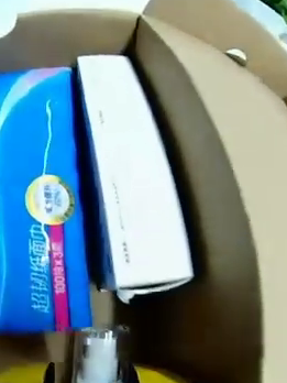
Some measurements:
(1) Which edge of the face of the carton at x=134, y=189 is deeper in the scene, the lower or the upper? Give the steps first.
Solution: Normal (right, down, forward): [0.26, -0.42, -0.87]
Result: upper
